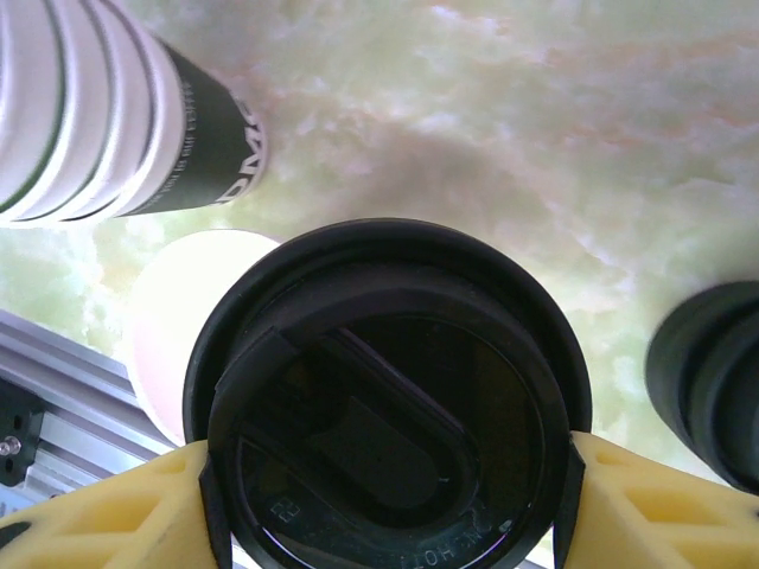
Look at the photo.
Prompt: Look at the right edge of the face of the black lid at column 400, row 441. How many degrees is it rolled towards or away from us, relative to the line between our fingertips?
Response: Away by 3°

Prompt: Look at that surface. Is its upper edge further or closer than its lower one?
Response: Closer

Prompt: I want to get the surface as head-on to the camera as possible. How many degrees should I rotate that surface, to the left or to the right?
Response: Turn it left by 6°

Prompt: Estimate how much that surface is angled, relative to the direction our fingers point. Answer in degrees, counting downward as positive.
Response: -13

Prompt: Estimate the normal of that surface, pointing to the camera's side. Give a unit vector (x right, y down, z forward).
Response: x=0.05, y=0.21, z=-0.98

